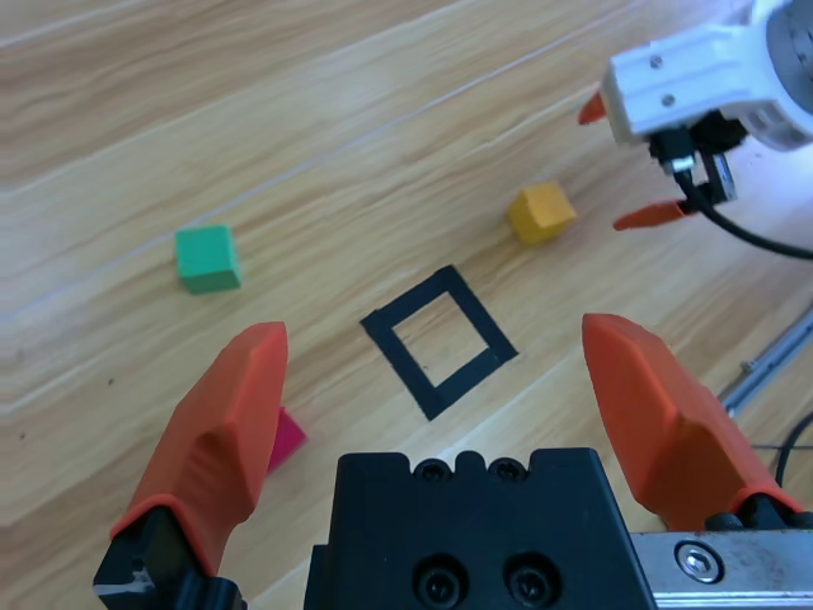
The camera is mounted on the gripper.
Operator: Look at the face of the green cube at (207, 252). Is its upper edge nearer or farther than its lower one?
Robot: Farther
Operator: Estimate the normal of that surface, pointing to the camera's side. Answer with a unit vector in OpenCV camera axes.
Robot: [0.13, -0.32, -0.94]
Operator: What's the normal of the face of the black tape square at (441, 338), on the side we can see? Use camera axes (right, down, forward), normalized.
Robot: [0.16, -0.32, -0.93]
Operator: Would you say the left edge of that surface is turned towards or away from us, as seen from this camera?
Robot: Towards
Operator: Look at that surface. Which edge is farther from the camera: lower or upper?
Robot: Upper
